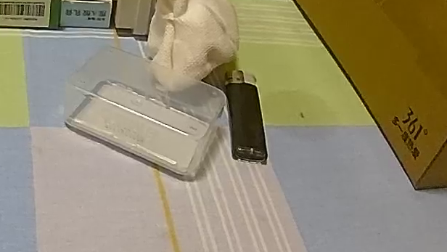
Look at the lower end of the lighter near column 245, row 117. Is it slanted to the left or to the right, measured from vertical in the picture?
to the right

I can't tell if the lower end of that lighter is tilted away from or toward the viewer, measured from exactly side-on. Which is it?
toward the viewer

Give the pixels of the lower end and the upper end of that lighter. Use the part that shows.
column 251, row 164 and column 237, row 70

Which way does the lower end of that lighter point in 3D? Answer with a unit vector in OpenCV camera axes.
x=0.06, y=0.68, z=-0.73

